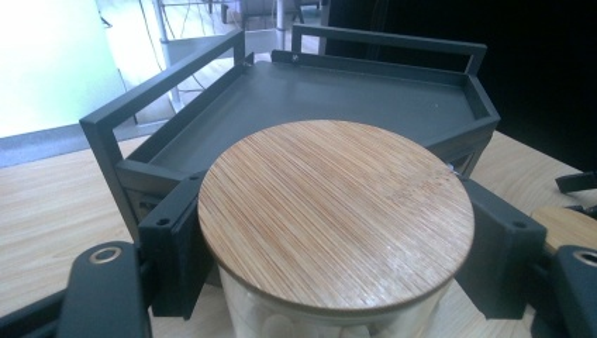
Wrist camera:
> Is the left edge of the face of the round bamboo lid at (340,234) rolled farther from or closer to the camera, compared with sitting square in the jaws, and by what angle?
1° closer.
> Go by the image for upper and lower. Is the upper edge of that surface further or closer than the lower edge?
Further.
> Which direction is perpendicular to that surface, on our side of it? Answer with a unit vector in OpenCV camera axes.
[0.01, -0.77, -0.64]
